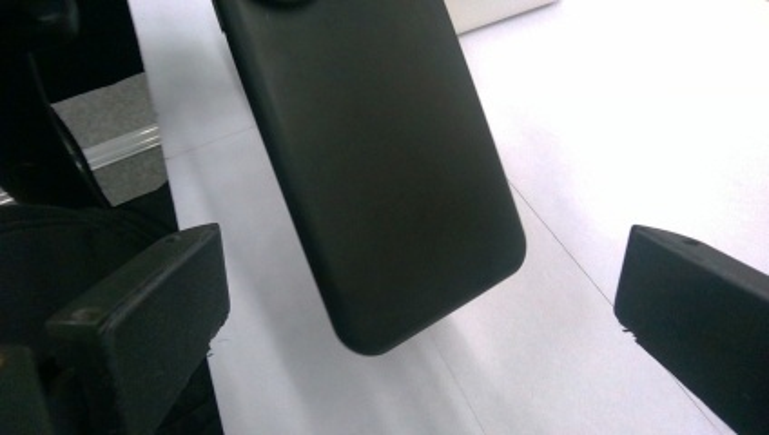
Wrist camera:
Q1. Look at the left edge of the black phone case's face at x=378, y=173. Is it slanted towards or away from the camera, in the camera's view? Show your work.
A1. Normal (right, down, forward): [0.42, -0.07, -0.91]
Result: Towards

